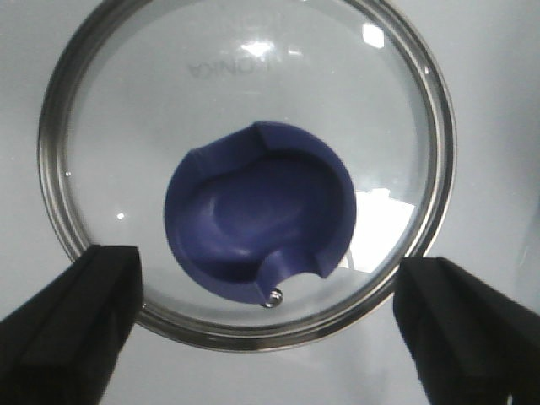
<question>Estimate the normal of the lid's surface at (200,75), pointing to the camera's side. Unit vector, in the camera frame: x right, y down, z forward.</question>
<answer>(0.06, 0.30, -0.95)</answer>
